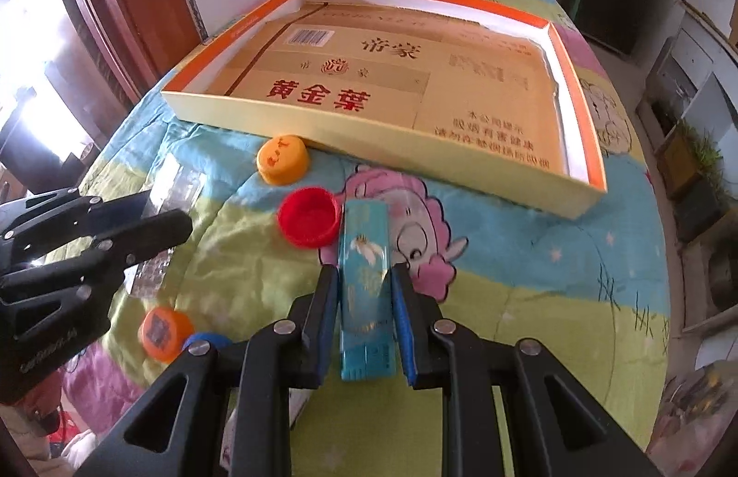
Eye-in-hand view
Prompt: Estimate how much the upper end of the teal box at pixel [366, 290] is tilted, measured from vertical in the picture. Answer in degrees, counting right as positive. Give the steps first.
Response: Ends: upper [364, 198]; lower [369, 381]
Result: -1

